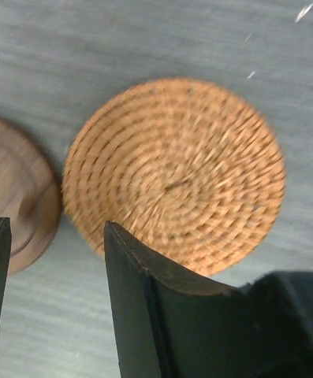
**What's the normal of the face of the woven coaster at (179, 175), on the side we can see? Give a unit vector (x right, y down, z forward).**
[0.11, 0.25, -0.96]

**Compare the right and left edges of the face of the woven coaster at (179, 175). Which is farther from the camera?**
Right

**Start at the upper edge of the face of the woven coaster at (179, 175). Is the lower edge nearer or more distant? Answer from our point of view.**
More distant

